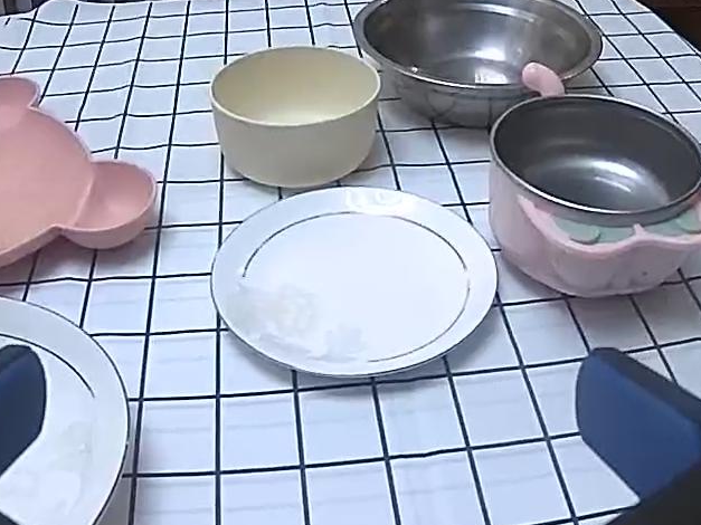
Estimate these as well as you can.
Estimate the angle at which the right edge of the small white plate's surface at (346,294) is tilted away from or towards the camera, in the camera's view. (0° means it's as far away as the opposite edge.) towards the camera by 1°
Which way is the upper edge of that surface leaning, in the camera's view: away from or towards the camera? away from the camera
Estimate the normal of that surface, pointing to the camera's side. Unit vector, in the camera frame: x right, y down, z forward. x=0.00, y=-0.76, z=-0.65
